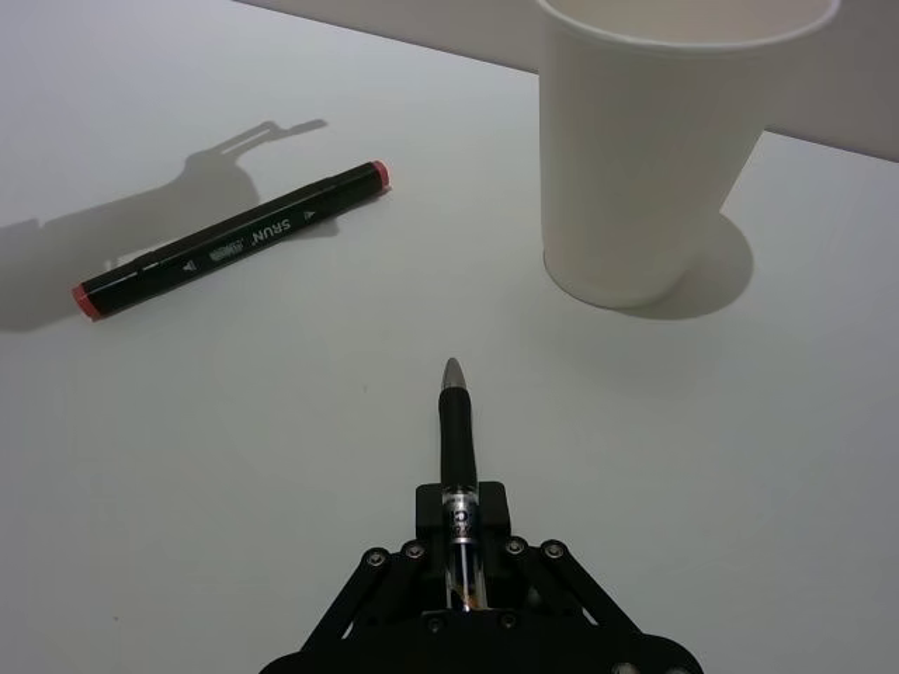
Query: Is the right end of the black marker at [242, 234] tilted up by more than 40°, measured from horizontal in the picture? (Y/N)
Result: N
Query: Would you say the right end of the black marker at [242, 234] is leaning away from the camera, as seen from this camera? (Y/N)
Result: Y
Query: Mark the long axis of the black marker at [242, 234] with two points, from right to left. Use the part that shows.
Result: [386, 170] and [80, 308]
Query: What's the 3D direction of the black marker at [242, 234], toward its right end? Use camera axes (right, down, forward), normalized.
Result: x=0.80, y=-0.48, z=0.36
